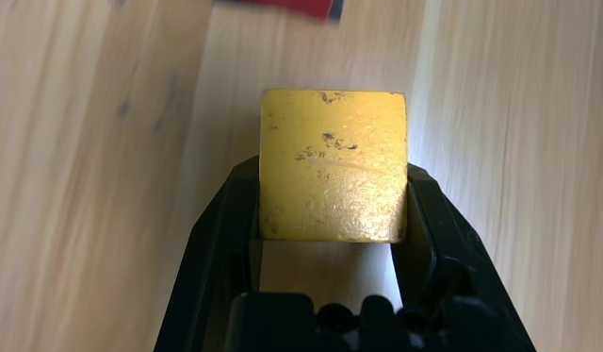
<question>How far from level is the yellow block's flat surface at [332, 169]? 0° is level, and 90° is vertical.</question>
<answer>2°</answer>
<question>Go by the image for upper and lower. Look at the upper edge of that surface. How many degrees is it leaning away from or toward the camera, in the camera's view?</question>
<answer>4° away</answer>
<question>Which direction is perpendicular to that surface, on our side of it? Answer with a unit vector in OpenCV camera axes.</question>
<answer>(0.00, -0.04, -1.00)</answer>
